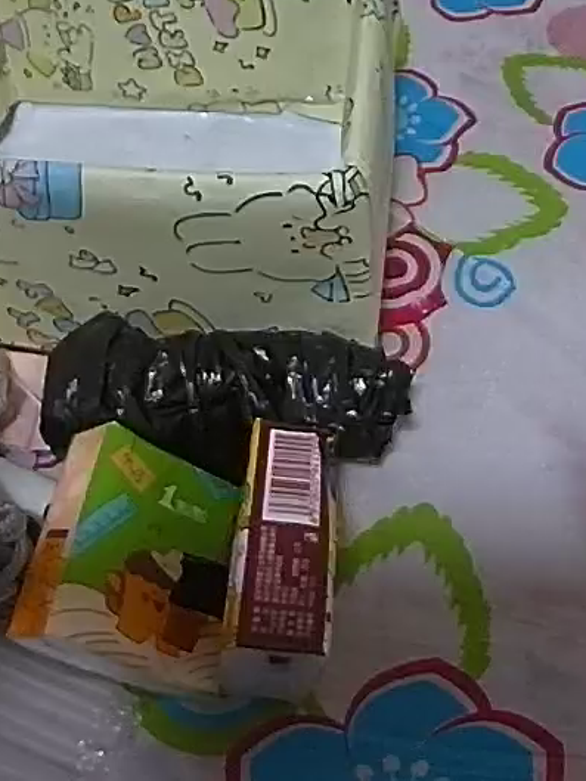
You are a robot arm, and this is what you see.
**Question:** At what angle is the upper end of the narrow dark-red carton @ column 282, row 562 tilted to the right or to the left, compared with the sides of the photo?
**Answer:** Right by 6°

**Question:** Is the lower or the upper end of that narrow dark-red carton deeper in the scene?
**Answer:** Upper

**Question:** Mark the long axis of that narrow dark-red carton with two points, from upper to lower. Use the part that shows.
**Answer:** column 295, row 425 and column 269, row 698

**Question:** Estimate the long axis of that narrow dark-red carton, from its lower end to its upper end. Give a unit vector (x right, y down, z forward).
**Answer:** x=0.09, y=-0.83, z=0.55

